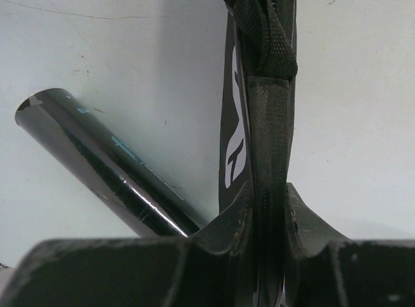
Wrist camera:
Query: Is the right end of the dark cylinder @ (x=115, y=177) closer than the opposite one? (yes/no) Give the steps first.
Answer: Ends: right (x=185, y=243); left (x=30, y=96)
Axis, left to right (right, down, forward): [0.70, 0.70, -0.13]
Result: Yes
